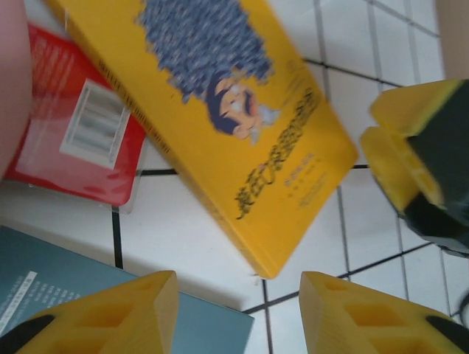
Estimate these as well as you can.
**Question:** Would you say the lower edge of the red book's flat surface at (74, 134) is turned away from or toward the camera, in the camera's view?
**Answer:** toward

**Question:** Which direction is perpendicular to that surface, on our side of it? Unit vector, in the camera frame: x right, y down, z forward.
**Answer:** (0.57, -0.12, -0.82)

